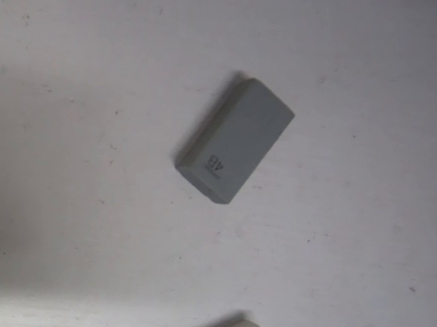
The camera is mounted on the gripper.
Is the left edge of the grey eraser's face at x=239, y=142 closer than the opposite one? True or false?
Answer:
true
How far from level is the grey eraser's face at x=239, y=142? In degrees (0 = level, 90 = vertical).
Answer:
2°
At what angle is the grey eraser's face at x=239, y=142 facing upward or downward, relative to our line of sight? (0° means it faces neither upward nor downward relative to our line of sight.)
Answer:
5° up
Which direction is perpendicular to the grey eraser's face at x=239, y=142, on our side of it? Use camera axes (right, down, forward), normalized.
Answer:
(0.59, -0.03, -0.81)
